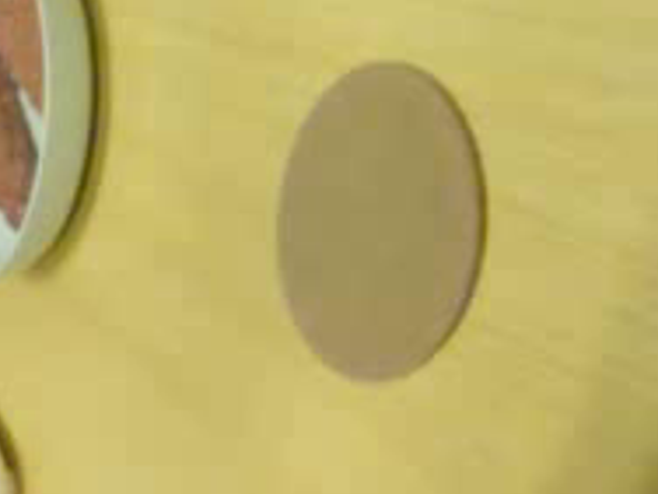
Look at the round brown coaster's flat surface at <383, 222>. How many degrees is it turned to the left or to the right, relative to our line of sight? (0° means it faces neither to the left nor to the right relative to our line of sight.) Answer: 56 deg to the left
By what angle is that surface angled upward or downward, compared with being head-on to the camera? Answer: 1 deg downward
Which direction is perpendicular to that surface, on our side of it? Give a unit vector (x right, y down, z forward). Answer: x=-0.85, y=0.01, z=-0.52
